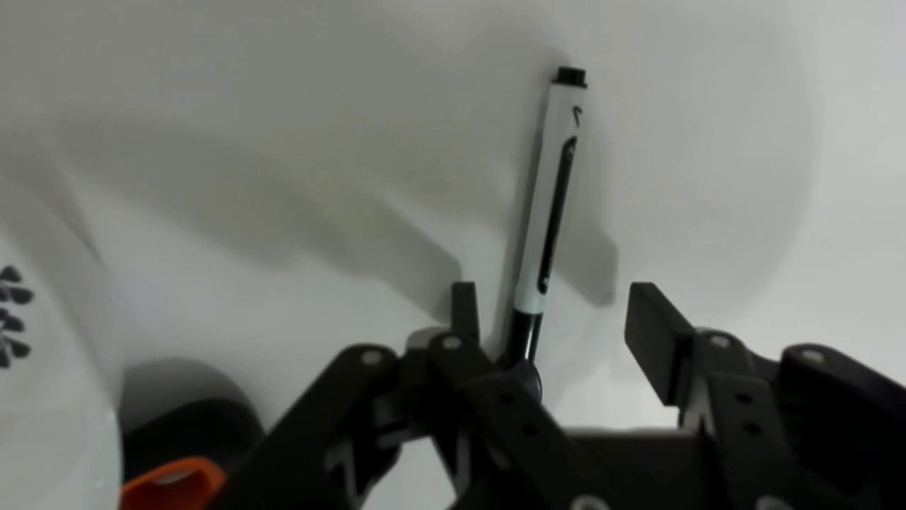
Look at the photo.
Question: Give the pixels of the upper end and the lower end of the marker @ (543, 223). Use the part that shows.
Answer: (571, 67) and (517, 370)

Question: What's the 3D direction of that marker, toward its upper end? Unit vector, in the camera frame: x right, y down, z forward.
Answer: (0.12, -0.95, -0.29)

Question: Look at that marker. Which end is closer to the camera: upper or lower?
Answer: The upper end

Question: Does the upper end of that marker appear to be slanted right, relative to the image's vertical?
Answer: Yep

